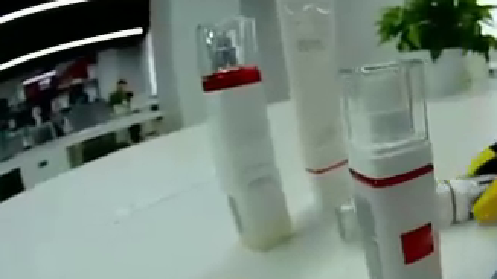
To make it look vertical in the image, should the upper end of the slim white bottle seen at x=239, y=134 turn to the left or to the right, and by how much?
turn it right by 11 deg
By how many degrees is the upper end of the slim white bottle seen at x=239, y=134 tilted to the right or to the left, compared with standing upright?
0 deg
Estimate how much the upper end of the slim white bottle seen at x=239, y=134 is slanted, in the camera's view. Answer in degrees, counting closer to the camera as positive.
8
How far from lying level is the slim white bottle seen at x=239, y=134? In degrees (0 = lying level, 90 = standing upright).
87 deg
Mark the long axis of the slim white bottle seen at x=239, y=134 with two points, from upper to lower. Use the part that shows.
x=224, y=19 and x=269, y=248
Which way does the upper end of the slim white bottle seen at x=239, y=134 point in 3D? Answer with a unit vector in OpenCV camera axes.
(-0.21, -0.97, -0.14)
